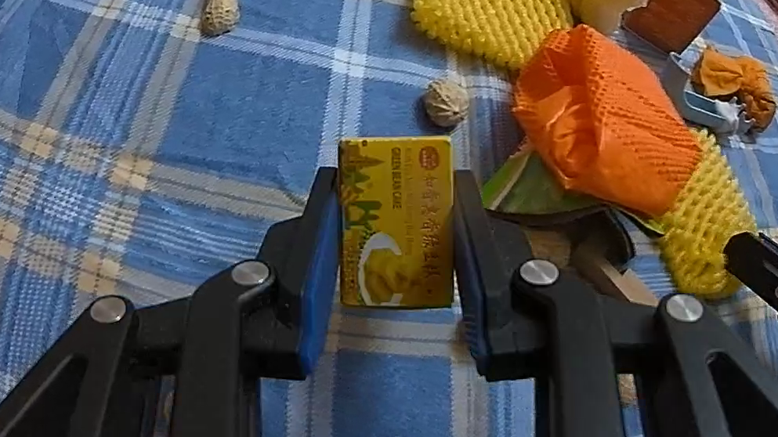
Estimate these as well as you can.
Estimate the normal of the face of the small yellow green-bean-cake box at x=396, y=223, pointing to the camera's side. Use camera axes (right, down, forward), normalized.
[-0.06, 0.07, -1.00]
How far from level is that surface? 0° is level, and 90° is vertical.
32 deg
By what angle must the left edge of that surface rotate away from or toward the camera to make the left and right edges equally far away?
turn it 3 deg toward the camera
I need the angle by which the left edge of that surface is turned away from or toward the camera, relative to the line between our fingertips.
3 deg away
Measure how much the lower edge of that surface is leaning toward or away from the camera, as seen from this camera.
5 deg away
